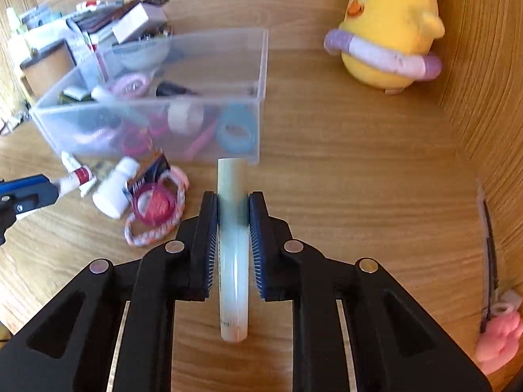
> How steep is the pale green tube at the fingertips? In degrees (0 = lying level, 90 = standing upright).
40°
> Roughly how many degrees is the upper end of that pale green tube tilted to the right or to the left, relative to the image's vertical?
left by 1°
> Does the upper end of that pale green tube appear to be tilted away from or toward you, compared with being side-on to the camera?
toward
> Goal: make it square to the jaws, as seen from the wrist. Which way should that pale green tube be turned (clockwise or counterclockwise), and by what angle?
turn it CW by 1°
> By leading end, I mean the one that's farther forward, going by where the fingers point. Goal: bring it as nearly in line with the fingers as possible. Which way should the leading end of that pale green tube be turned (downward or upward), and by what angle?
turn it down by 67°
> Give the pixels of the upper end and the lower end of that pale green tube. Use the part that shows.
(232, 158) and (235, 342)
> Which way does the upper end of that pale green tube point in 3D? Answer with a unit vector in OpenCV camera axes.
[-0.02, -1.00, -0.09]
